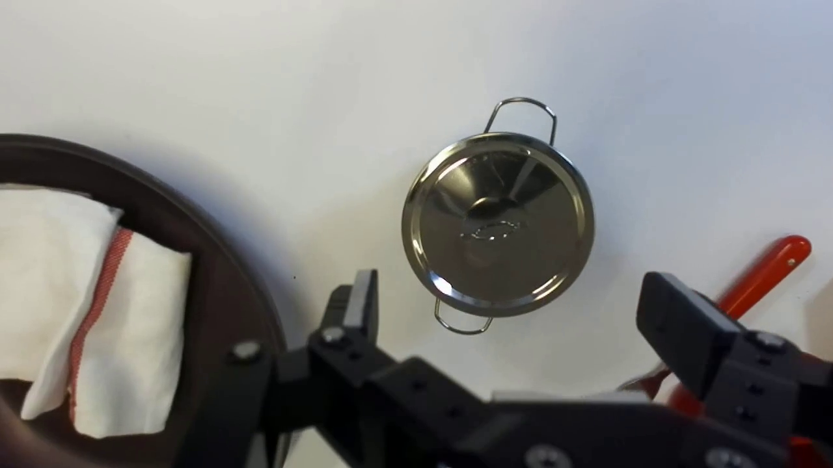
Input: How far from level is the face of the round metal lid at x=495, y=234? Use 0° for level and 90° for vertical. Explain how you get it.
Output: Normal (right, down, forward): [-0.17, 0.22, -0.96]
Up: [-0.11, 0.26, -0.96]
Result: 4°
